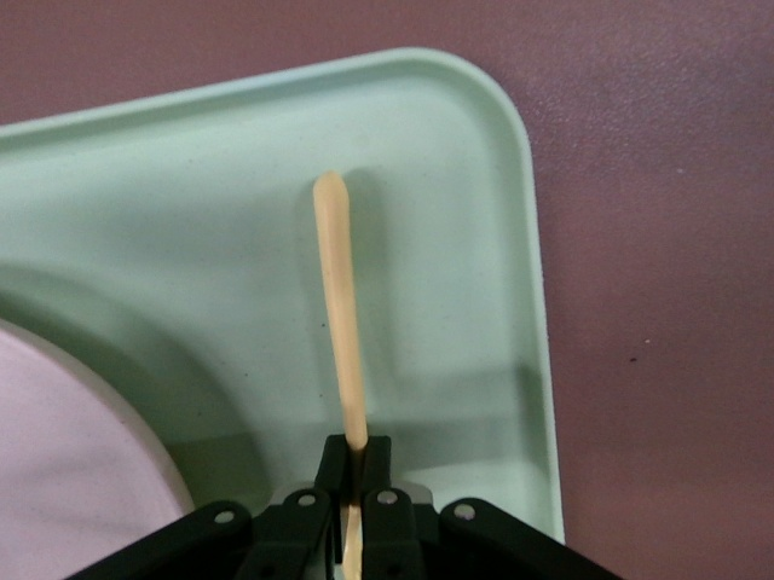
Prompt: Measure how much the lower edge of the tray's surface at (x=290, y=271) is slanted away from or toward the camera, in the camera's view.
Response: 12 degrees away

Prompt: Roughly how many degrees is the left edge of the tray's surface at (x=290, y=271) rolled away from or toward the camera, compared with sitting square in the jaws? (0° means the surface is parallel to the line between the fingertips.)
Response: 4 degrees away

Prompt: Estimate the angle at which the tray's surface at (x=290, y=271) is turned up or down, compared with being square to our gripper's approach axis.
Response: 7 degrees down

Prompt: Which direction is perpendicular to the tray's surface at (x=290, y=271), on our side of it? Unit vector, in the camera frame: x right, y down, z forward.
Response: (-0.06, 0.24, -0.97)

